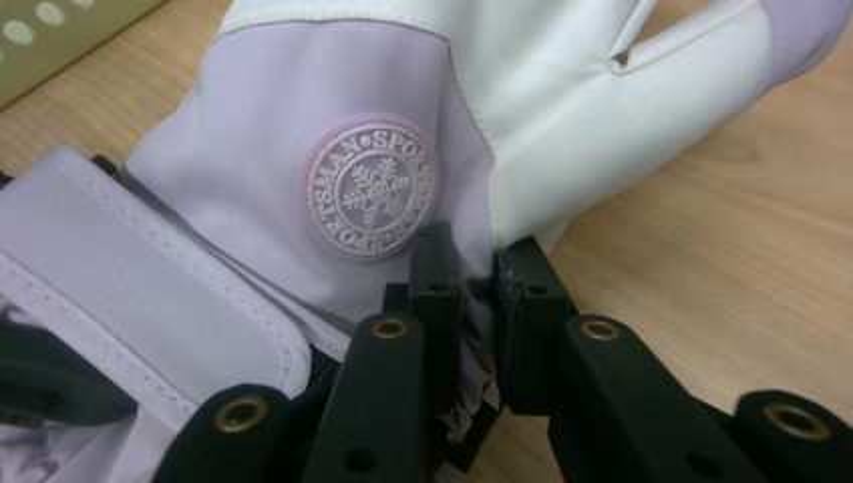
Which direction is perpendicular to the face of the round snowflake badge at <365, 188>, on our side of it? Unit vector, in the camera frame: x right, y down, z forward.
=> (0.24, 0.30, -0.92)
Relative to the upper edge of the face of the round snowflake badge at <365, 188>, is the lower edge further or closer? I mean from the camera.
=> Further.
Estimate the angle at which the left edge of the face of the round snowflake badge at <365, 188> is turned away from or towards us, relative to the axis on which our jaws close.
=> 13 degrees towards us.
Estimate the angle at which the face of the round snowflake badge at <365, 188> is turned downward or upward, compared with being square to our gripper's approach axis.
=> 0 degrees.
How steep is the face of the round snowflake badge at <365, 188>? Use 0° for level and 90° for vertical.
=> 49 degrees.
